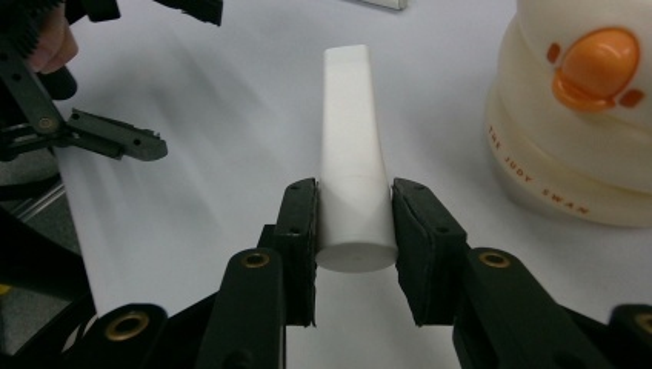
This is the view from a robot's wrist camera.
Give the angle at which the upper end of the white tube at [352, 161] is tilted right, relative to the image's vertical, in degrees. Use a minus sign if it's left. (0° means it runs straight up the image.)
-2
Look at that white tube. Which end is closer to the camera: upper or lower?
lower
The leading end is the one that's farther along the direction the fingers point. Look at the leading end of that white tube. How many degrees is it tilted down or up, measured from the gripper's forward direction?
37° up
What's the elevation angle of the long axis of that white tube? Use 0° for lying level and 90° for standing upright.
9°
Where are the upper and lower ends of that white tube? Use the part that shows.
[347, 46] and [356, 273]
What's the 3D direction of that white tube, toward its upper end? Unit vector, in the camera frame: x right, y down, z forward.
x=0.01, y=-0.82, z=0.57
